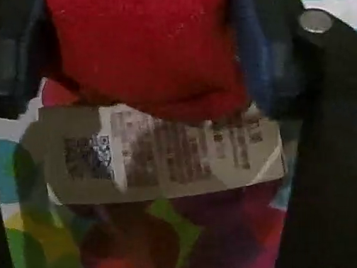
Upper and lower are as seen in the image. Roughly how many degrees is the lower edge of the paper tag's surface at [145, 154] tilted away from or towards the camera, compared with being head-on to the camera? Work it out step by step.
Normal (right, down, forward): (-0.07, 0.06, -1.00)
Result: Away by 6 degrees
